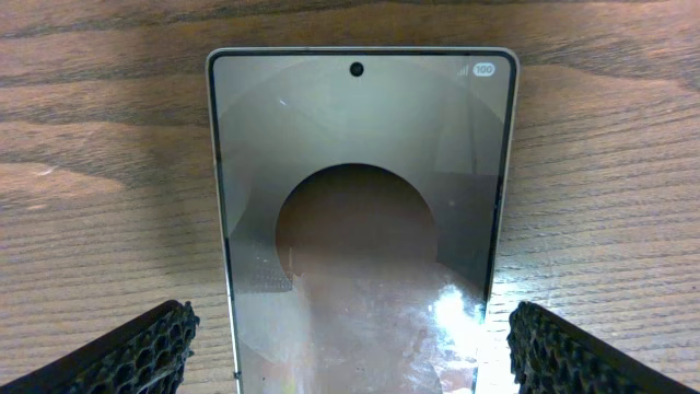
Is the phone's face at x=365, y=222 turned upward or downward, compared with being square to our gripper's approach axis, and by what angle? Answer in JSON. {"direction": "up", "degrees": 11}
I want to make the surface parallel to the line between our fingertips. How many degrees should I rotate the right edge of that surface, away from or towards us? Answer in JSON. {"turn": "away", "degrees": 3}
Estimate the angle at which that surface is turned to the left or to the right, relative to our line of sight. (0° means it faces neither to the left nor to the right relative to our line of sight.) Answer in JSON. {"direction": "left", "degrees": 1}
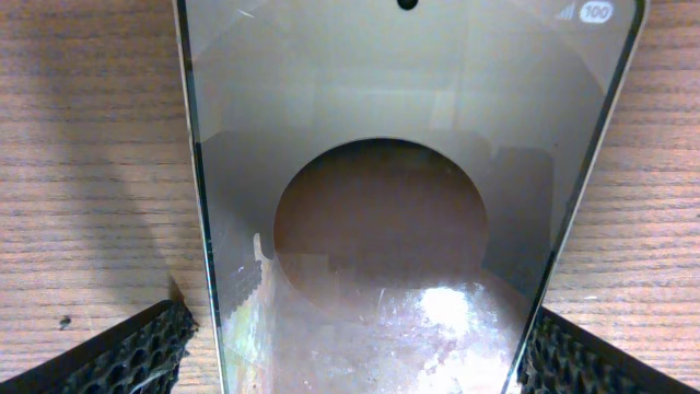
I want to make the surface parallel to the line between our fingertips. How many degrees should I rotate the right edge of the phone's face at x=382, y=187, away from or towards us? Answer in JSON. {"turn": "towards", "degrees": 1}
